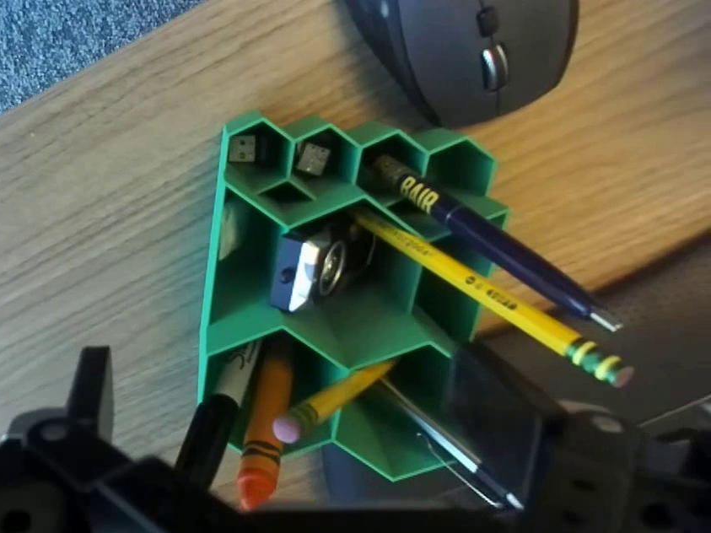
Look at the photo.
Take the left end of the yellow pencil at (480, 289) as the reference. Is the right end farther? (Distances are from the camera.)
No.
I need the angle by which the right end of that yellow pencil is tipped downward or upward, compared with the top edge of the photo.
32° down.
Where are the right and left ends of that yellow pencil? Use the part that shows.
(628, 379) and (356, 212)
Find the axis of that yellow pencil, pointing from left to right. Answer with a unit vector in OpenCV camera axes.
(0.57, 0.44, -0.69)
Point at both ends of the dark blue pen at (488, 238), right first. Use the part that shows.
(618, 328) and (374, 159)
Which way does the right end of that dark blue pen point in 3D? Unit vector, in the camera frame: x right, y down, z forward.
(0.55, 0.54, -0.64)
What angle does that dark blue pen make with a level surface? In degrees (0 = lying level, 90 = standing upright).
59°.
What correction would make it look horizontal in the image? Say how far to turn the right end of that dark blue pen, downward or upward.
Turn it 35° up.
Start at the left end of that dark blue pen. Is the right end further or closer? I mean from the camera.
Closer.
